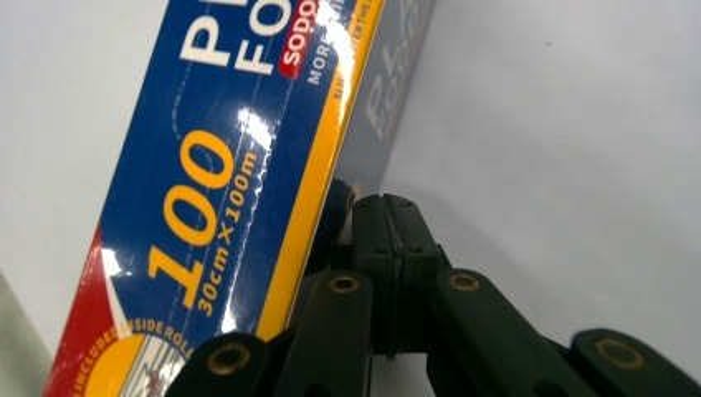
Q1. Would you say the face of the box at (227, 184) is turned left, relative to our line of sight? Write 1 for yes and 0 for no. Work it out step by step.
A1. Normal (right, down, forward): [-0.21, -0.06, -0.98]
Result: 1

